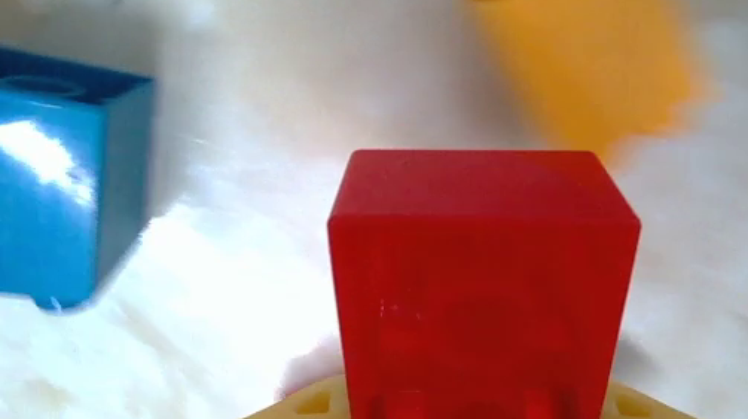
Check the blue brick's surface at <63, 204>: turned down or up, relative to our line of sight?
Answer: down
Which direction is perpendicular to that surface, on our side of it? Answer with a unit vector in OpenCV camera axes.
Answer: (0.08, 0.33, -0.94)
